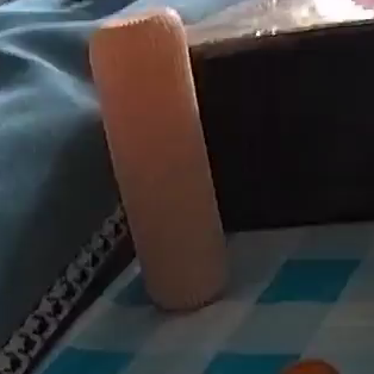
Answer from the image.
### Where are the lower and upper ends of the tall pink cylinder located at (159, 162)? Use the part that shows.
(192, 308) and (133, 15)

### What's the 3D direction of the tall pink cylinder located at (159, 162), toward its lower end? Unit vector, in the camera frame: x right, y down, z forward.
x=0.22, y=0.94, z=0.25

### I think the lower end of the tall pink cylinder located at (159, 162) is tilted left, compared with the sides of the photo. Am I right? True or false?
False

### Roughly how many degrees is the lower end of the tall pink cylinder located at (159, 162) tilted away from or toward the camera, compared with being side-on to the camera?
Away by 13 degrees

